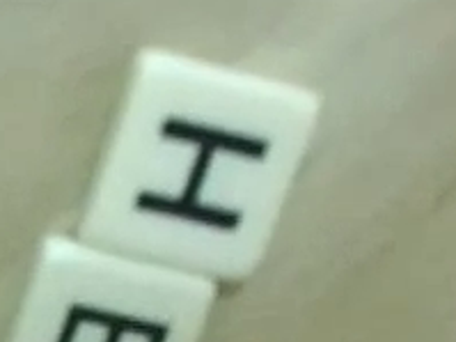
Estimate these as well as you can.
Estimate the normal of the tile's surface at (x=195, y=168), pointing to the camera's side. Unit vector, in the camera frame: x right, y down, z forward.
[0.40, 0.20, -0.89]
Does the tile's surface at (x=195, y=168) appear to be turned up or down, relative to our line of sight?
Down.
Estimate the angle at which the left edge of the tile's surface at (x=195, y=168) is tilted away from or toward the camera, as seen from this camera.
Toward the camera by 23 deg.
